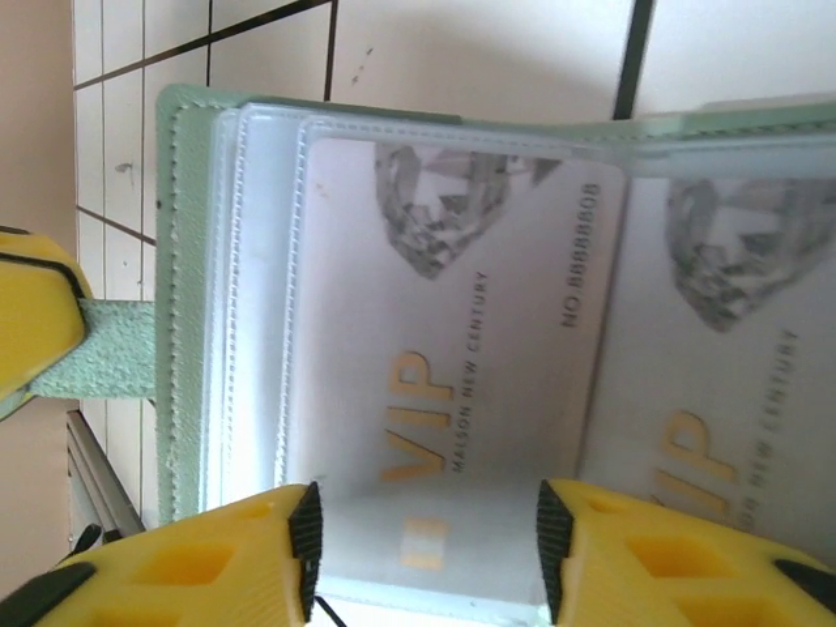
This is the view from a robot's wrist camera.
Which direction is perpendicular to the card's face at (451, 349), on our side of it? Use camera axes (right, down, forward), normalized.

x=-0.12, y=0.22, z=-0.97

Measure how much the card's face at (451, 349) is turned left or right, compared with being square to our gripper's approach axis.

Left by 6°.

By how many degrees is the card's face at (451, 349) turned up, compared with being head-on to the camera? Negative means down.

-17

